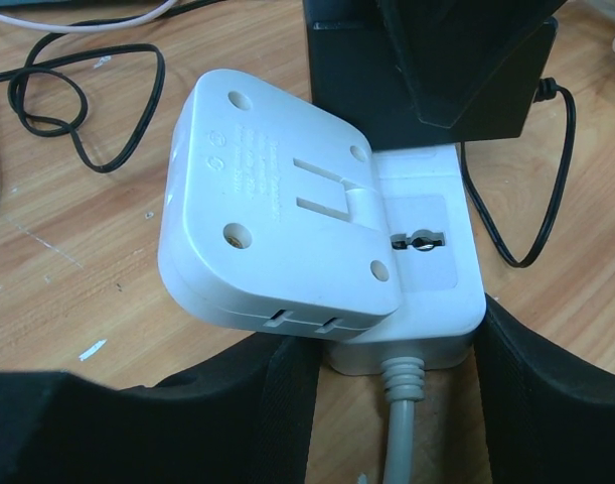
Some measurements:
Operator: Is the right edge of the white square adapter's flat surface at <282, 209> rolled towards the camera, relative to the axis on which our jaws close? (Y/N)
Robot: N
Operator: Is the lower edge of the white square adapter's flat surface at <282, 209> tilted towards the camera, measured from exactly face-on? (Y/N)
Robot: Y
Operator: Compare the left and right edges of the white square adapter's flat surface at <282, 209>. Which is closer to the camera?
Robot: Left.
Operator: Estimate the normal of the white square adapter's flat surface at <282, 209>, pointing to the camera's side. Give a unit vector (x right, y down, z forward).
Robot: [0.48, -0.51, -0.71]
